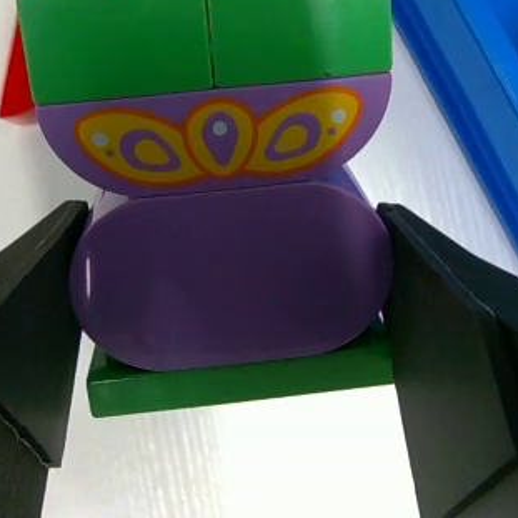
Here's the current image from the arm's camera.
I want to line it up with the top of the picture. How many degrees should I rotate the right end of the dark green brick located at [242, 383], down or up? Turn it 6° down
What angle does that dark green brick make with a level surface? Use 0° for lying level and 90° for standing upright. 0°
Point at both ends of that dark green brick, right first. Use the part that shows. [392, 366] and [89, 400]
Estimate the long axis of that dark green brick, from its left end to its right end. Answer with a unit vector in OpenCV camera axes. x=0.99, y=-0.11, z=0.01
